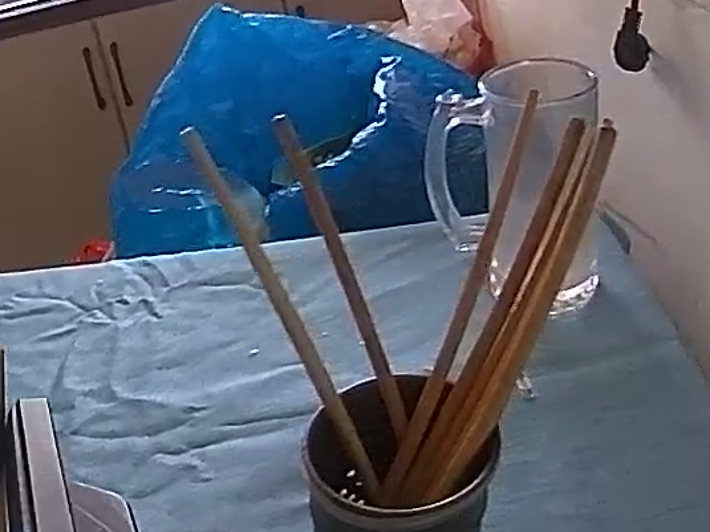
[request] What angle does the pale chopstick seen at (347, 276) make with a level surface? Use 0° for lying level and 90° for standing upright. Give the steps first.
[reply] Ends: lower (405, 440); upper (279, 114)
Axis, upper to lower (right, down, forward): x=0.38, y=0.92, z=0.08
Up: x=-0.08, y=-0.85, z=-0.52
Result: 59 degrees.
